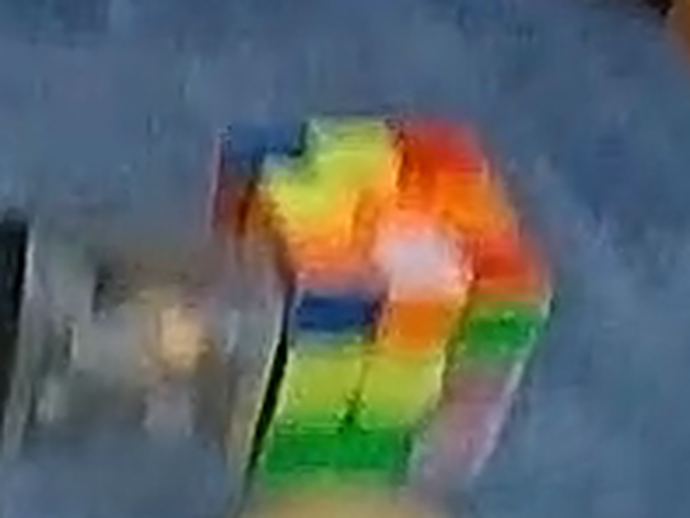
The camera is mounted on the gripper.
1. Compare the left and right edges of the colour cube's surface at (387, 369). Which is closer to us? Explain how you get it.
Normal (right, down, forward): x=0.29, y=0.60, z=-0.74
Result: Left
